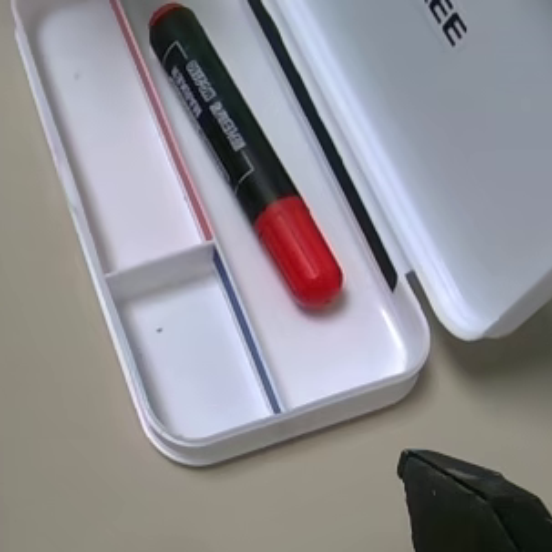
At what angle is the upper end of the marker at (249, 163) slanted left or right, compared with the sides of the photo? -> Left by 30°.
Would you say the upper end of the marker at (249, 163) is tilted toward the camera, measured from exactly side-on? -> No.
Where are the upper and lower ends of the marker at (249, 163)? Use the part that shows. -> (159, 9) and (330, 304)
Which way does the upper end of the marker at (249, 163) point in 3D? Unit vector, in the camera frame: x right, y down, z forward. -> x=-0.45, y=-0.79, z=0.41
